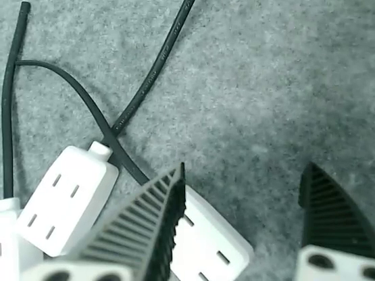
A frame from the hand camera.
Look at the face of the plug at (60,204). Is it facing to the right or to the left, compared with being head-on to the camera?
left
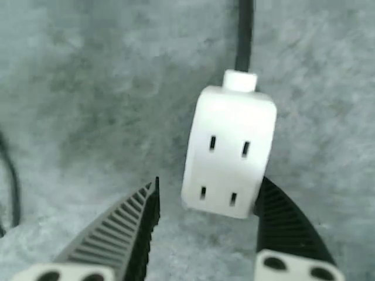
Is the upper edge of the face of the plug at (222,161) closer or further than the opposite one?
closer
